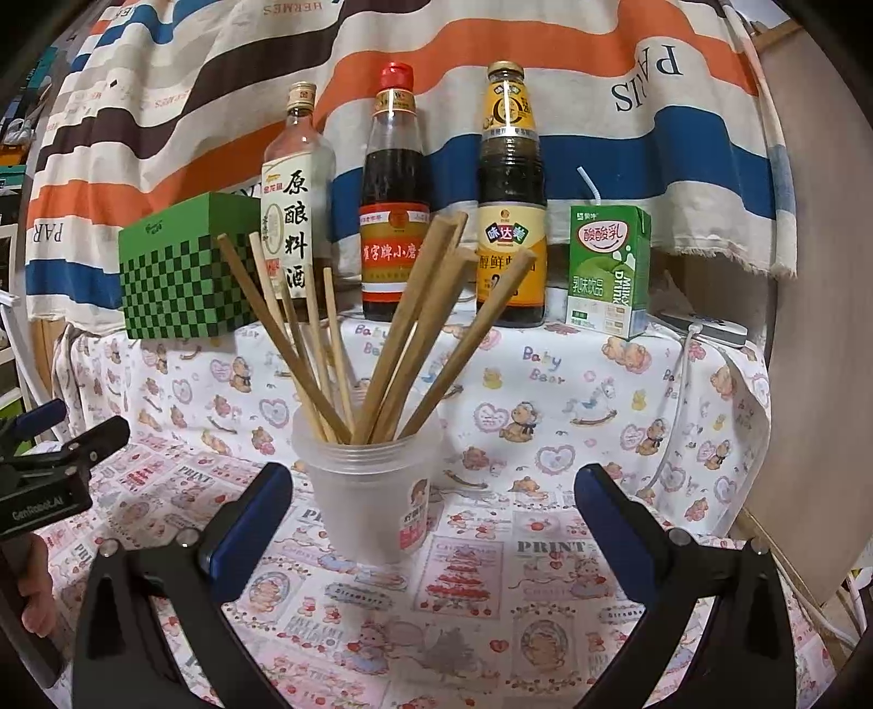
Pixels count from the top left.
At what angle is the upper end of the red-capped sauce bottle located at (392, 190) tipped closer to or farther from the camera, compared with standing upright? farther by 3 degrees
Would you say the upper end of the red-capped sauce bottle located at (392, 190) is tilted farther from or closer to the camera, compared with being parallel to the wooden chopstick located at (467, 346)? farther
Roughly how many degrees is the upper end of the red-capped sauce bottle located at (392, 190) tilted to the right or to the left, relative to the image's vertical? right by 3 degrees
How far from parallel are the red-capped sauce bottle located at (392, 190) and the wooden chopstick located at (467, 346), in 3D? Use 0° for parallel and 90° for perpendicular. 36 degrees
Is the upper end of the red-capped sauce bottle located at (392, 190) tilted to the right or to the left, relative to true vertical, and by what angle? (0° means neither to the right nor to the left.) right by 2 degrees
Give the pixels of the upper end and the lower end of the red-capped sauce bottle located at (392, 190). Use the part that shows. (401, 62) and (388, 321)
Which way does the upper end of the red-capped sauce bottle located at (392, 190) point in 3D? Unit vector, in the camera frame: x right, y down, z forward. x=0.03, y=-0.98, z=-0.19
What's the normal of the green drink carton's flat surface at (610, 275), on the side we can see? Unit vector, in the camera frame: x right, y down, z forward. x=-0.81, y=0.13, z=-0.57
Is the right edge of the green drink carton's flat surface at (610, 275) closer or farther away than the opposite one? closer
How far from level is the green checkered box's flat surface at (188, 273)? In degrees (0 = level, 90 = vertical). 86 degrees
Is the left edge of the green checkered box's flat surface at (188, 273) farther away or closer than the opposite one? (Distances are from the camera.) farther away
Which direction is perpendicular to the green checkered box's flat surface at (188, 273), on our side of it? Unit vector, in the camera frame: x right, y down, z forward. x=-0.10, y=0.30, z=-0.95
